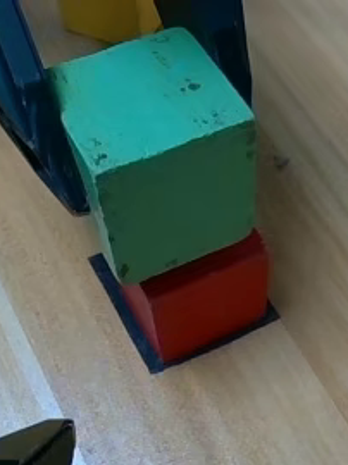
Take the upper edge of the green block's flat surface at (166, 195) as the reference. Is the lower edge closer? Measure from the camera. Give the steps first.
Normal (right, down, forward): [0.37, 0.64, -0.67]
Result: No.
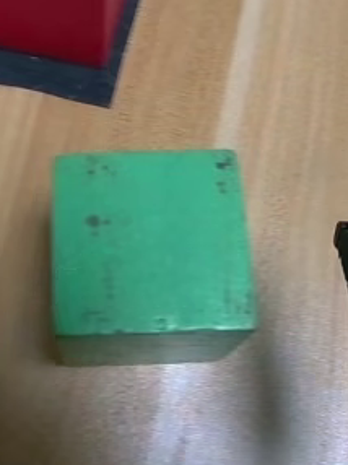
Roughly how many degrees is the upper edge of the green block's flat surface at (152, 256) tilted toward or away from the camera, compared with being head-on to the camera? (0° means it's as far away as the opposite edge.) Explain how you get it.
Normal (right, down, forward): [0.12, -0.33, -0.94]
Result: Away by 17 deg.
